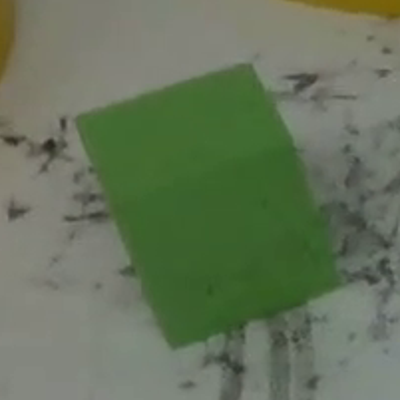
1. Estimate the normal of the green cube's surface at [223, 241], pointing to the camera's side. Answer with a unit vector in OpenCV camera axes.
[0.15, 0.46, -0.87]
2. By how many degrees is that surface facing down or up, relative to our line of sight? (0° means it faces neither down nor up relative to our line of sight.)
29° down
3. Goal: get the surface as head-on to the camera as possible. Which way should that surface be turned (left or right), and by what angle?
turn it 11° left
